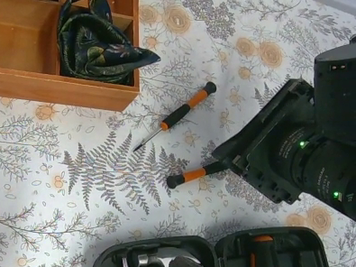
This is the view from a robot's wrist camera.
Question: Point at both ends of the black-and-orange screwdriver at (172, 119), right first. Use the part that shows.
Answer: (215, 84) and (133, 151)

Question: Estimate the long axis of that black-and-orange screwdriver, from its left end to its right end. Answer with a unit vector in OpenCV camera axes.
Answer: [0.65, -0.54, 0.53]

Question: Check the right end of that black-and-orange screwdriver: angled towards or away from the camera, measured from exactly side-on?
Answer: away from the camera

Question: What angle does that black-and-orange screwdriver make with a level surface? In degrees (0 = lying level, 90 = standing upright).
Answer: 5 degrees

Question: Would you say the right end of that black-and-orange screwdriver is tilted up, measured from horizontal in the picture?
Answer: yes

